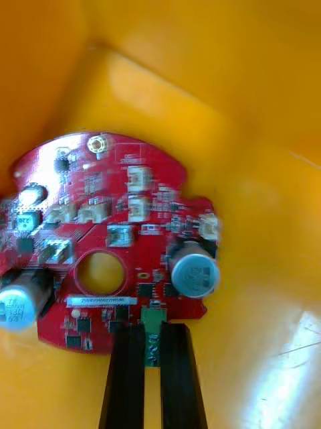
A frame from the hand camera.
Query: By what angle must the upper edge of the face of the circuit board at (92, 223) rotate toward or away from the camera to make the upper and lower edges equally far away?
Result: turn it 8 degrees away from the camera
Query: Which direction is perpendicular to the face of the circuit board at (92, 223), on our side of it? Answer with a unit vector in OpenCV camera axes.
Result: (0.07, 0.10, -0.99)
